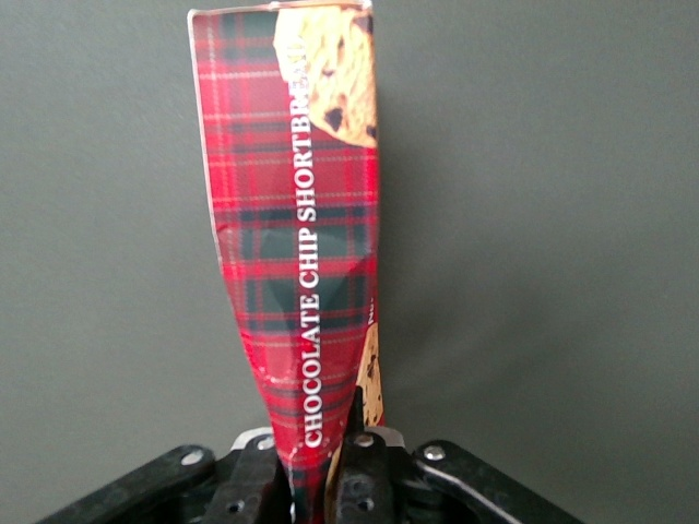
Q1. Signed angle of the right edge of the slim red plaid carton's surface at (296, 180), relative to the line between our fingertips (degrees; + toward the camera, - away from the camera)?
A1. -1

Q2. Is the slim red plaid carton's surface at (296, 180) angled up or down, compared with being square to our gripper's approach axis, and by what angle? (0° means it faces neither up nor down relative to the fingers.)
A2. 1 degree down

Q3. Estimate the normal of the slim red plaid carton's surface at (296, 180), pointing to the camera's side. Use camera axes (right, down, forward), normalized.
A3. [0.01, 0.16, -0.99]

